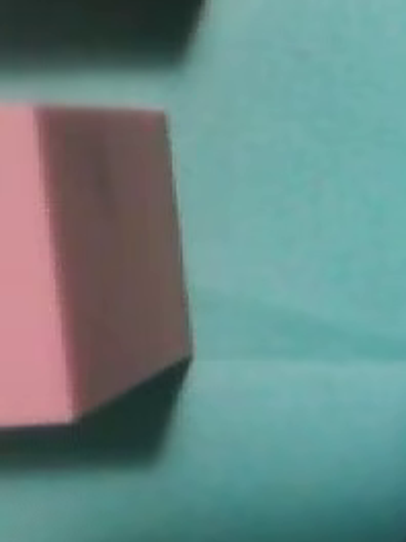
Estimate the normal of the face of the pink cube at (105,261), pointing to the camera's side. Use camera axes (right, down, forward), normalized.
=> (0.92, -0.03, -0.38)
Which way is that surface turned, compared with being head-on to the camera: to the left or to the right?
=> to the right
